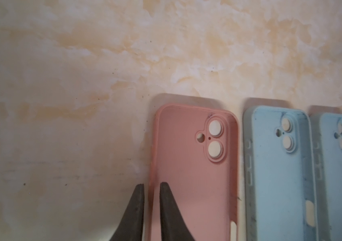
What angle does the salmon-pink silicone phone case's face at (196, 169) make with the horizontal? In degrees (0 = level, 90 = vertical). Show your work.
Normal (right, down, forward): (0.40, -0.13, -0.91)
Up: (0.38, -0.07, -0.92)
Result: 3°.
